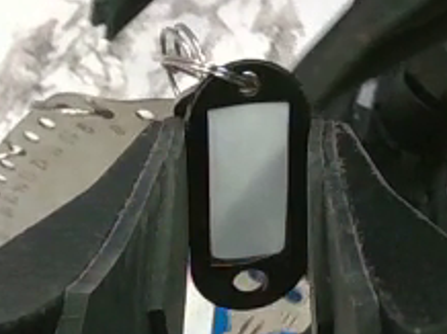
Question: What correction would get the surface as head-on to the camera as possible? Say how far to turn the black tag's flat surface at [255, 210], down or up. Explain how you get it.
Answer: Normal (right, down, forward): (0.10, 0.28, -0.96)
Result: turn it 19° up

